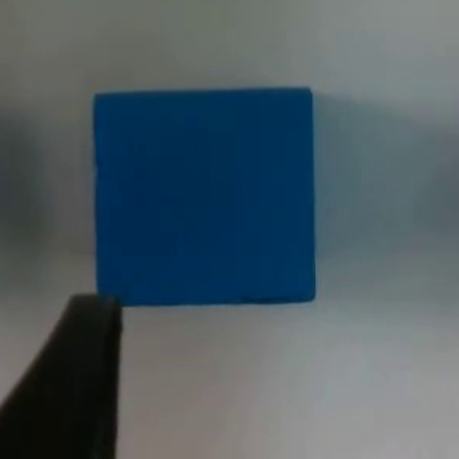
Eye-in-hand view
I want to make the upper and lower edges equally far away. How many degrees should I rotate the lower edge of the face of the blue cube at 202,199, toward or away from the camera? turn it 4° toward the camera
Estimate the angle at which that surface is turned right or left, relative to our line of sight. 0°
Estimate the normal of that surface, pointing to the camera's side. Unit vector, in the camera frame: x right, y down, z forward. [0.02, 0.10, -0.99]
